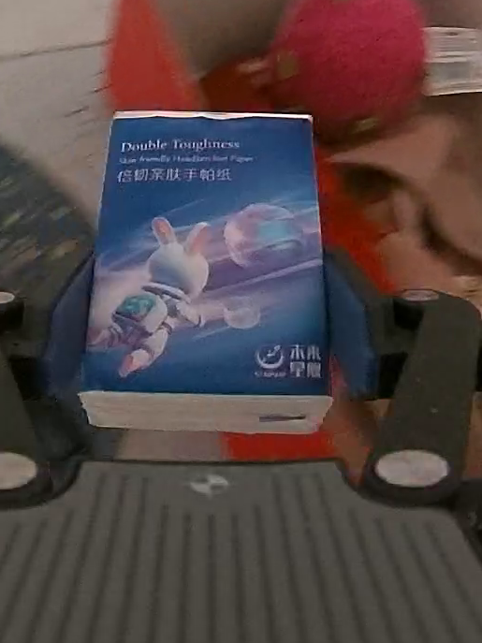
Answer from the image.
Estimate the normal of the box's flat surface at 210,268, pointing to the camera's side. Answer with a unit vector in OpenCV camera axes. (0.01, -0.32, -0.95)
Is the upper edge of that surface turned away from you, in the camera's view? yes
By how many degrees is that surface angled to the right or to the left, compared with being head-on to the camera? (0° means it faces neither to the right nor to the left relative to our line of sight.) 2° left
